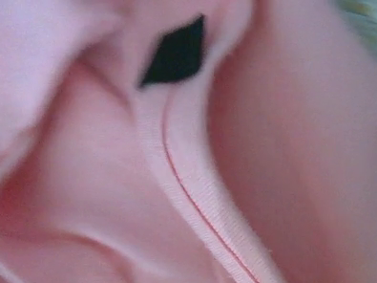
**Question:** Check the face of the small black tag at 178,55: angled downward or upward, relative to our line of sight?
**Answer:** upward

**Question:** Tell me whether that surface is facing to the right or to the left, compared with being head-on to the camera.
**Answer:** to the left

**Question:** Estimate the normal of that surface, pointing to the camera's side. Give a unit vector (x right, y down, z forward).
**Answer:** x=-0.45, y=-0.33, z=-0.83

